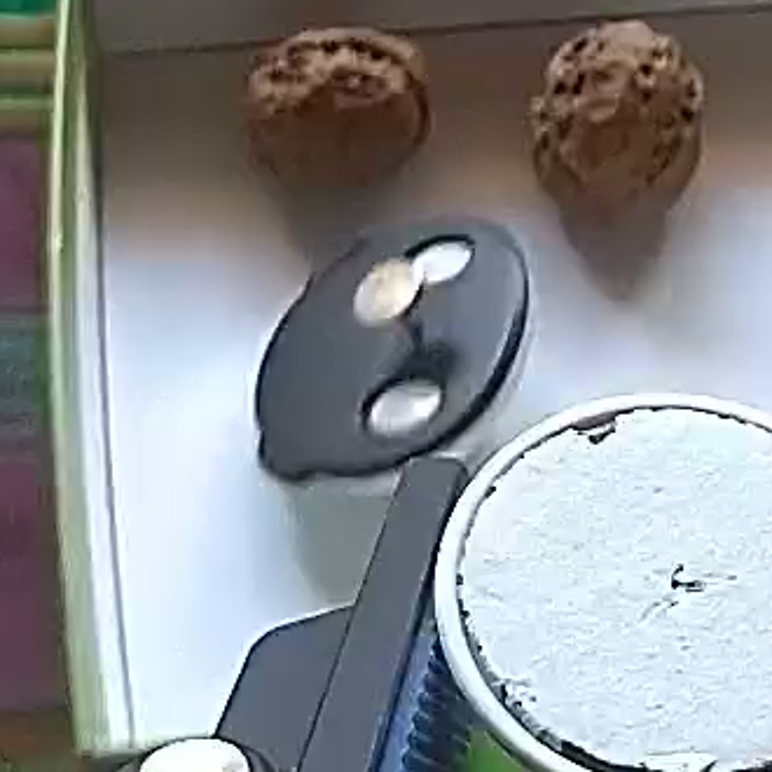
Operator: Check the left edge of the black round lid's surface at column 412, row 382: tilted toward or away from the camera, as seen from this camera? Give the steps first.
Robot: Normal (right, down, forward): (-0.34, -0.67, -0.66)
Result: Away from the camera
